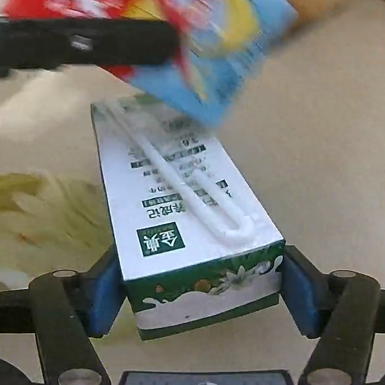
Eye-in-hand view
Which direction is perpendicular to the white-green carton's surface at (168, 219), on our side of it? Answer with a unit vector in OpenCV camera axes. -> [-0.09, -0.66, -0.75]
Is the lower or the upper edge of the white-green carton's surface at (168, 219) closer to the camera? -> Lower.
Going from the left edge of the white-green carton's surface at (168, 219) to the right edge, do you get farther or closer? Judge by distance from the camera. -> Closer.
